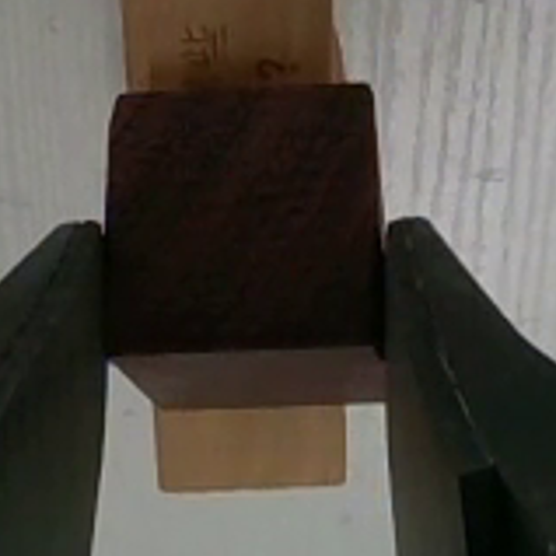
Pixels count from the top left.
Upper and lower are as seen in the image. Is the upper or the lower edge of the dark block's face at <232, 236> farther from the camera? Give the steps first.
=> Normal (right, down, forward): [-0.05, -0.15, -0.99]
Result: the upper edge
